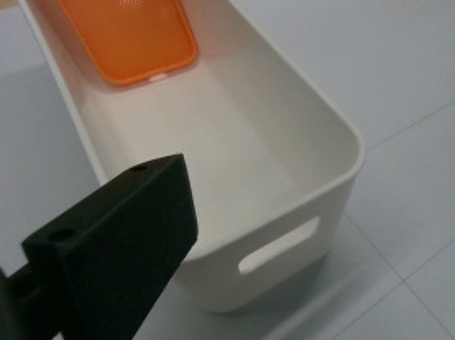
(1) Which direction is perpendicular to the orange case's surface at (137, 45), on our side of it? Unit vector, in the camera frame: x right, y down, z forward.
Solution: (0.27, 0.31, -0.91)
